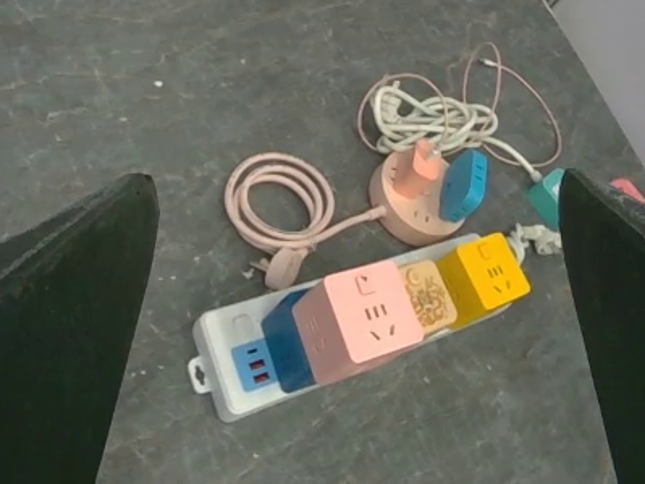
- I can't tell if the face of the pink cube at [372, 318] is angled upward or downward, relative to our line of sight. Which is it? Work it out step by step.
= Normal (right, down, forward): x=0.40, y=-0.39, z=-0.83
Result: Upward
